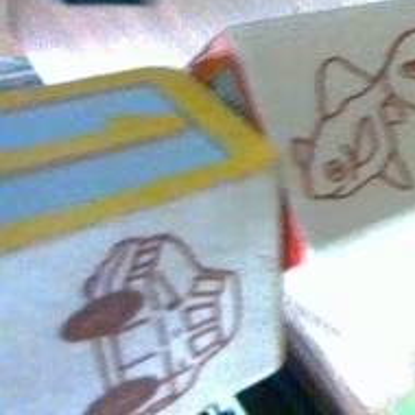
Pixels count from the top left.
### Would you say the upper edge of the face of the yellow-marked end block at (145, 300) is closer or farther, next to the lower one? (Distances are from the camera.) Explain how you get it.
Normal (right, down, forward): x=0.32, y=0.38, z=-0.87
Result: Closer.

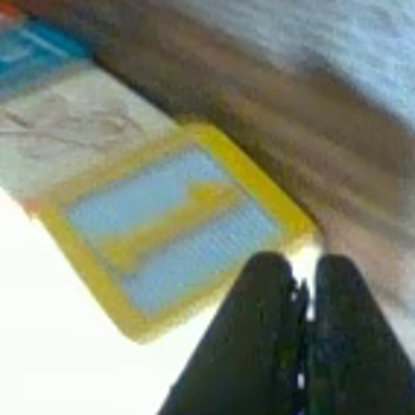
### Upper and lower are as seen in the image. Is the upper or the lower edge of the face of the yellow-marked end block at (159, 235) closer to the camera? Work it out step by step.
Normal (right, down, forward): x=-0.13, y=-0.71, z=-0.69
Result: Lower.

